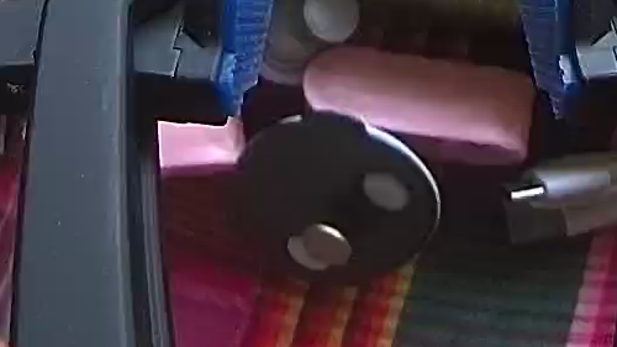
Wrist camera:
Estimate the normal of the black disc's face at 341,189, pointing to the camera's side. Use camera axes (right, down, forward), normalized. [-0.31, 0.48, -0.82]
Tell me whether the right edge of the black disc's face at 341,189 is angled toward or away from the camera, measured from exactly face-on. Toward.
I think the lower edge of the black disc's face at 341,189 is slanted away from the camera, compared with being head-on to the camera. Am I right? Yes.
